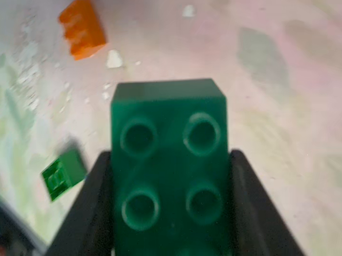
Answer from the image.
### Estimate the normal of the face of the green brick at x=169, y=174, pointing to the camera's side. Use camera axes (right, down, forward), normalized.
(0.02, 0.35, -0.94)

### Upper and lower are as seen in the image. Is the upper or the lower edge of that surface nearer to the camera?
Upper.

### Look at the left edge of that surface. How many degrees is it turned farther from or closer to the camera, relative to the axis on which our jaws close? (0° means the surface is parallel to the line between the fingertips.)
0 degrees.

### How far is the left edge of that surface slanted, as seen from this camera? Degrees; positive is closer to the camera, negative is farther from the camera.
1

